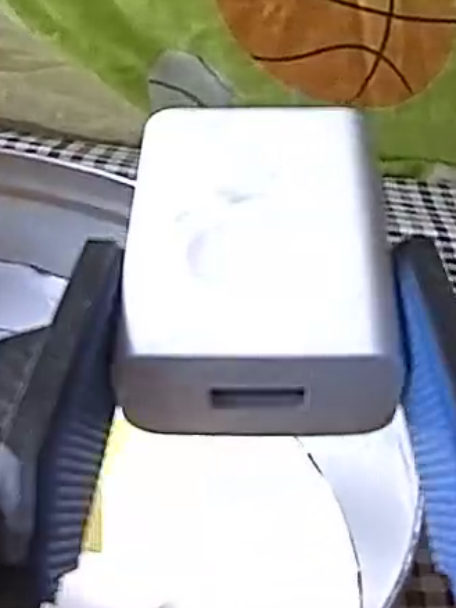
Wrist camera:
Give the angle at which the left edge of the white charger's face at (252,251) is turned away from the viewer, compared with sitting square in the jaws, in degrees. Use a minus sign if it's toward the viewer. 4
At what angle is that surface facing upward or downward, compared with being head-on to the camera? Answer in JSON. {"direction": "up", "degrees": 38}
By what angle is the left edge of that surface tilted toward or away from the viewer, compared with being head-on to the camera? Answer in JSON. {"direction": "away", "degrees": 5}
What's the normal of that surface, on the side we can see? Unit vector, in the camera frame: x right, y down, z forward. (-0.08, -0.56, -0.82)
